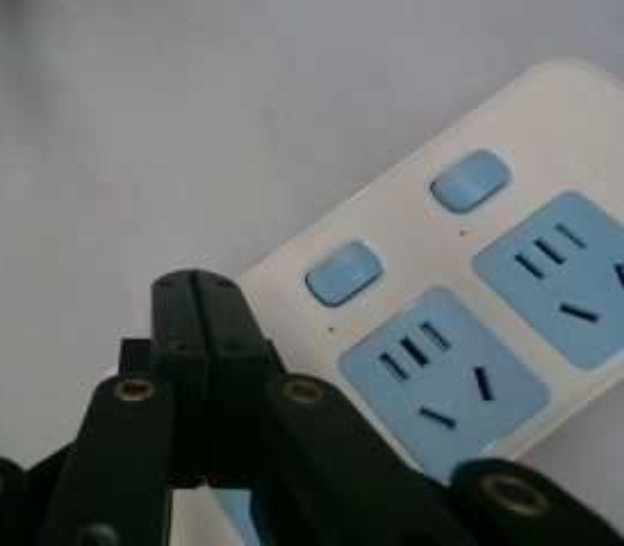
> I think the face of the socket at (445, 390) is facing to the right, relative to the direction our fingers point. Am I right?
No.
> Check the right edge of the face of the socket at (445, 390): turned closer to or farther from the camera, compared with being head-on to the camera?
Farther from the camera.
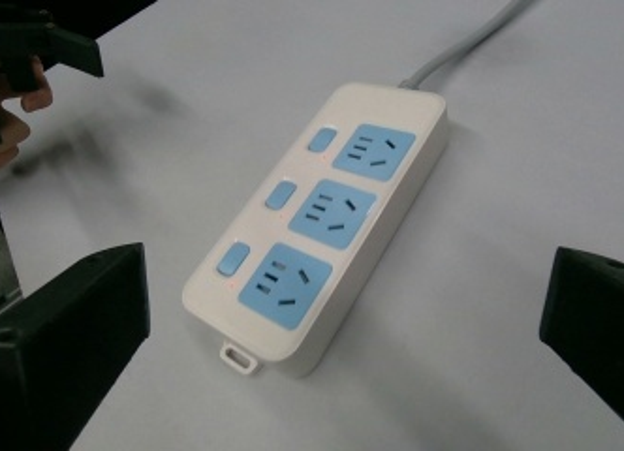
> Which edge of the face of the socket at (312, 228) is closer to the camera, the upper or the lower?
The lower edge.
